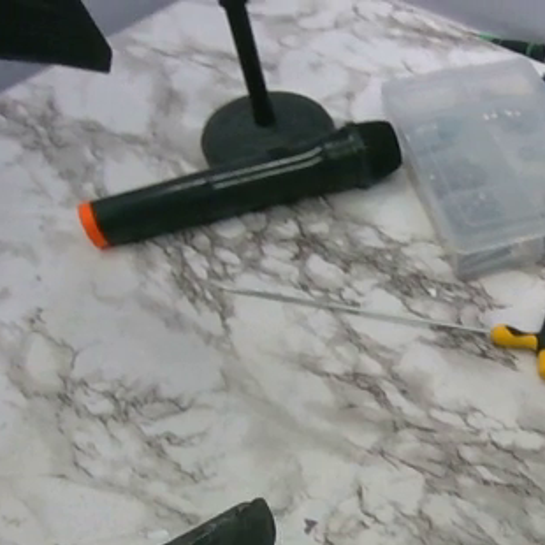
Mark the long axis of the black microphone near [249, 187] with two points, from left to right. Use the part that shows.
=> [85, 231] and [399, 146]
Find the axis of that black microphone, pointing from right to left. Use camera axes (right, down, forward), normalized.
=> [-0.95, 0.31, 0.04]
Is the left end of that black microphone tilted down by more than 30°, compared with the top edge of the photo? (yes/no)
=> no
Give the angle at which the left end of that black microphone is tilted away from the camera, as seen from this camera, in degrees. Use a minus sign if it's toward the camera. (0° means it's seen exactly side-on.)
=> 2
